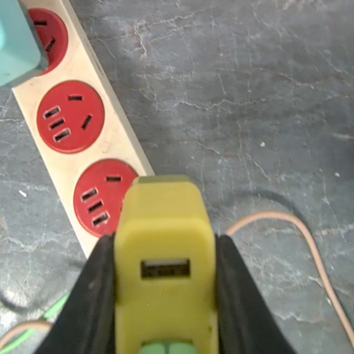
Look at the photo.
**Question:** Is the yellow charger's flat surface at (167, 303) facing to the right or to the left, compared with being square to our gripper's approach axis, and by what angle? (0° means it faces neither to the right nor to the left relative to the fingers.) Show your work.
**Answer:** Normal (right, down, forward): (0.02, 0.23, -0.97)
Fingers: (-0.02, -0.69, 0.72)
Result: 1 deg left

